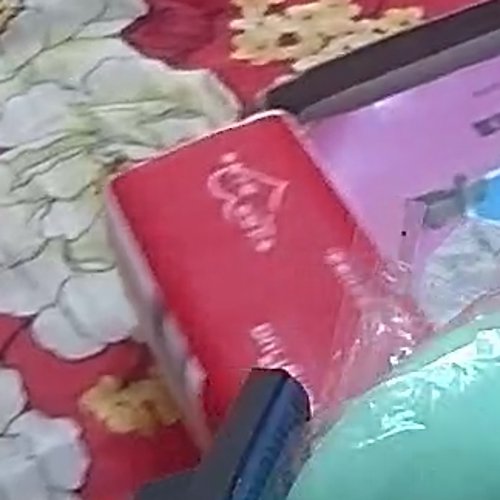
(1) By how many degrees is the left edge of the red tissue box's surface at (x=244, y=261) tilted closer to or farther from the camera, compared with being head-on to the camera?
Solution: farther from the camera by 8 degrees
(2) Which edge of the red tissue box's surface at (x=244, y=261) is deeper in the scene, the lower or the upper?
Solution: the upper edge
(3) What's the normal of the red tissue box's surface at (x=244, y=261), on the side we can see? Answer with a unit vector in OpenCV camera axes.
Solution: x=-0.10, y=-0.56, z=-0.82
